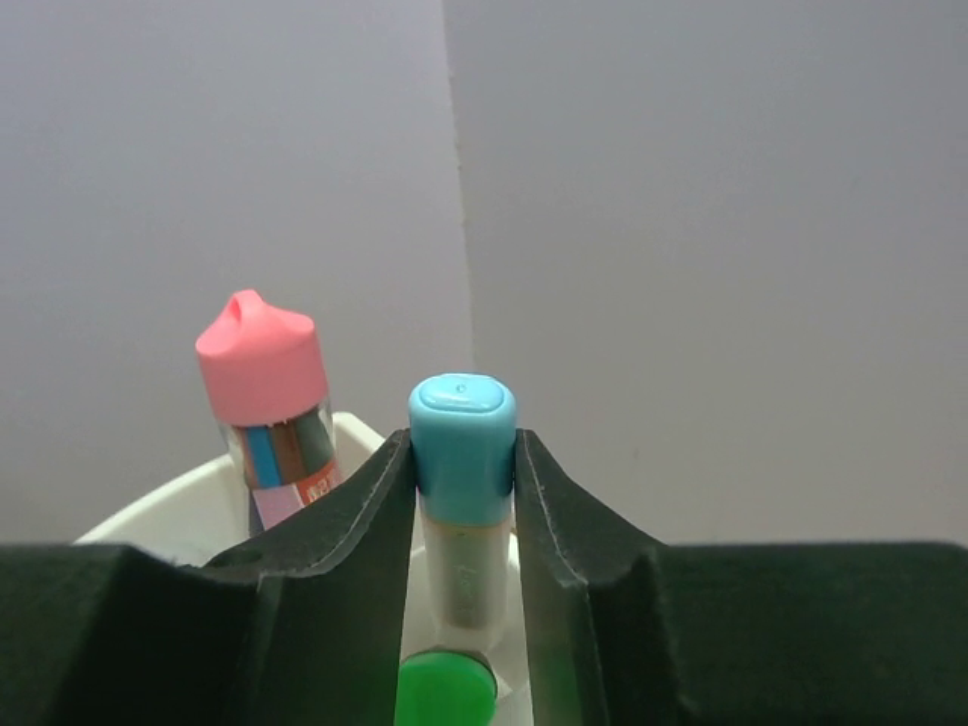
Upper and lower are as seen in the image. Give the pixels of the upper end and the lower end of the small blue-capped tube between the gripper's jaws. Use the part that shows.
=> (460, 373) and (471, 651)
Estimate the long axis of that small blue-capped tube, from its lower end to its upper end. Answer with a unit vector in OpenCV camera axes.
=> [-0.01, -0.86, -0.50]
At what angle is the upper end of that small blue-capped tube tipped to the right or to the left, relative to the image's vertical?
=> Left by 2°
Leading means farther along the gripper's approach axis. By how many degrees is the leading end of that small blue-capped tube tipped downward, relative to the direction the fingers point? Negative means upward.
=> -71
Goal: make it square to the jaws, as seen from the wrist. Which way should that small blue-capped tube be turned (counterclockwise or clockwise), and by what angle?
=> 0°
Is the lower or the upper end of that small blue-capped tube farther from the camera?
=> Lower
